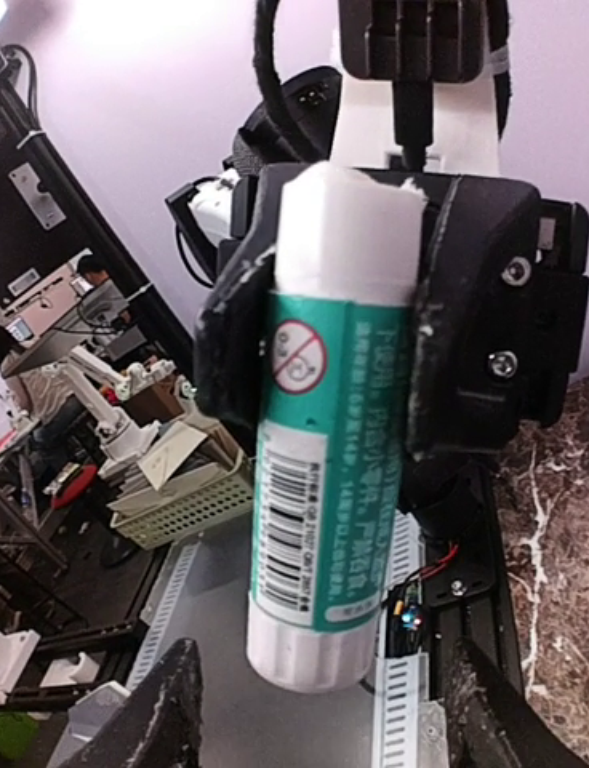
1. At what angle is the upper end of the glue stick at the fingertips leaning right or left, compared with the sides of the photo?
right by 4°
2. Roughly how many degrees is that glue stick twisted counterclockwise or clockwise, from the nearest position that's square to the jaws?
clockwise by 4°
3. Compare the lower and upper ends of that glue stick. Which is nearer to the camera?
upper
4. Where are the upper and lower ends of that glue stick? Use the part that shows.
347,165 and 313,693
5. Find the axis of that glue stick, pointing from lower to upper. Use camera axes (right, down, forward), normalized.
[0.05, -0.98, -0.20]
